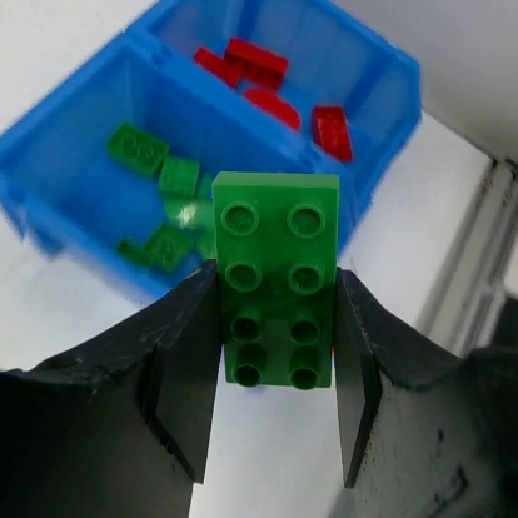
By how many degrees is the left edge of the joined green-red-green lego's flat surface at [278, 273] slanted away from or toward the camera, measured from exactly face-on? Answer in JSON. {"direction": "away", "degrees": 4}
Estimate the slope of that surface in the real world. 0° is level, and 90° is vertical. 50 degrees
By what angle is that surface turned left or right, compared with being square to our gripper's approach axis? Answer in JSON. {"direction": "left", "degrees": 1}
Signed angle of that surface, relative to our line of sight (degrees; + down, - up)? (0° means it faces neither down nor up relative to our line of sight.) 31
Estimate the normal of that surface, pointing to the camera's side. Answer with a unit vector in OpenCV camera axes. x=-0.09, y=0.49, z=-0.87
